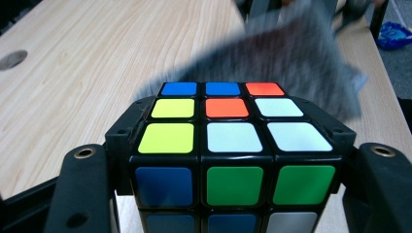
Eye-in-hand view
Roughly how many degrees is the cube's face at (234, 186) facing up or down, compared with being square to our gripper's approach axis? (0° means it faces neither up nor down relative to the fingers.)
7° down

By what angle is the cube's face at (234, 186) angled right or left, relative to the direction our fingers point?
0°

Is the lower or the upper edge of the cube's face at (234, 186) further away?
lower

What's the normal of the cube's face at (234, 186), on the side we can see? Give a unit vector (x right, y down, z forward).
(0.00, 0.41, -0.91)

